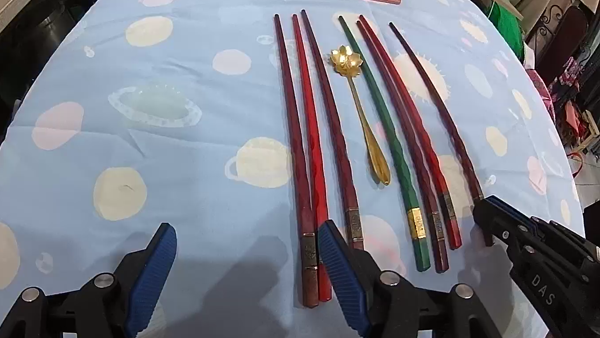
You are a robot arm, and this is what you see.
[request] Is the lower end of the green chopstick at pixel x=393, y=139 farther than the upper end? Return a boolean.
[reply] false
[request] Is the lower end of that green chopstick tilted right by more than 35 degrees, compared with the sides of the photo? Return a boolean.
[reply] false
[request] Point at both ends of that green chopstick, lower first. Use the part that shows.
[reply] x=424, y=270 and x=339, y=16
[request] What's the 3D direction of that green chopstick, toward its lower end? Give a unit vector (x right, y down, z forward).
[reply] x=0.13, y=0.90, z=-0.42
